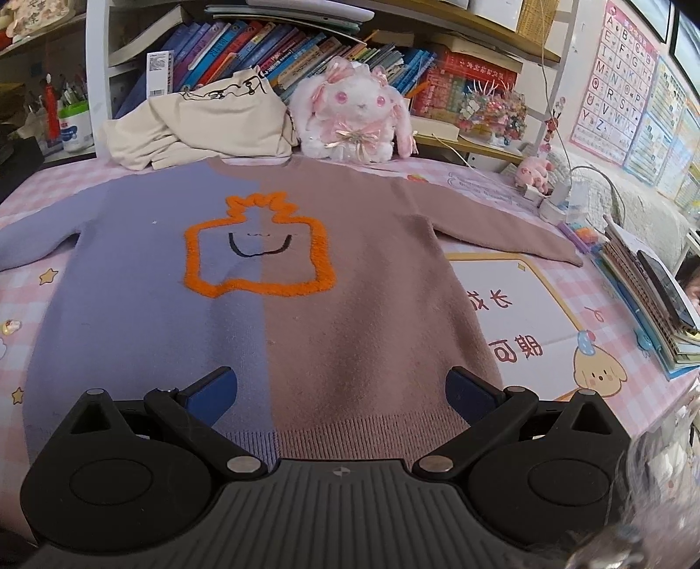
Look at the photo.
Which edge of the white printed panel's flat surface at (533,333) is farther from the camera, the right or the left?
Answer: right
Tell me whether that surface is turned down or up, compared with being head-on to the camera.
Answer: up
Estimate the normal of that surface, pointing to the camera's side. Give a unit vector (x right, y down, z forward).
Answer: x=0.17, y=-0.73, z=-0.66
